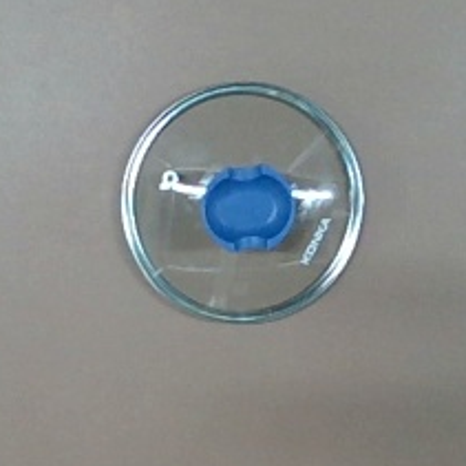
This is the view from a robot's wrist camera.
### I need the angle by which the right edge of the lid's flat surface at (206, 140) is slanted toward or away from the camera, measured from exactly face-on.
Away from the camera by 2°

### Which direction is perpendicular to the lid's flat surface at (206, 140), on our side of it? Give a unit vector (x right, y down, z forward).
x=0.06, y=0.08, z=-1.00

